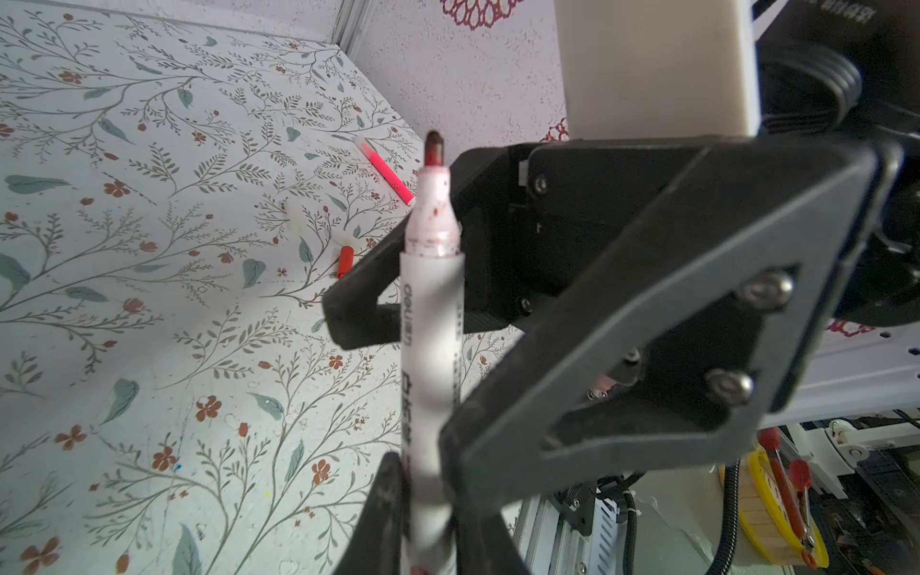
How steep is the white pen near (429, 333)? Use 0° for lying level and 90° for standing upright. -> 40°
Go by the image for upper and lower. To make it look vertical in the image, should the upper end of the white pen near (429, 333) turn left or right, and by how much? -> turn it 2° left
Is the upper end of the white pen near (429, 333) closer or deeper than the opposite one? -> closer
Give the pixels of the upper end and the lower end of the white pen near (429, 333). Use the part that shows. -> (434, 130) and (422, 574)
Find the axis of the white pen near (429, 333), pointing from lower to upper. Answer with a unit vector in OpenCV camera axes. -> x=0.04, y=-0.99, z=-0.15
